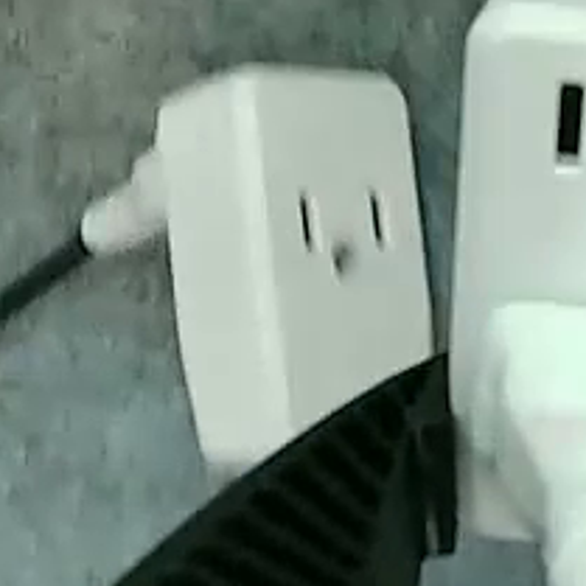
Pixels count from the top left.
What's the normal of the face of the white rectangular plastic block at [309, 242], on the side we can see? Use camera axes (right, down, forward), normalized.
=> (0.64, -0.03, -0.76)
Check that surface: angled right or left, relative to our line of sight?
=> Right.
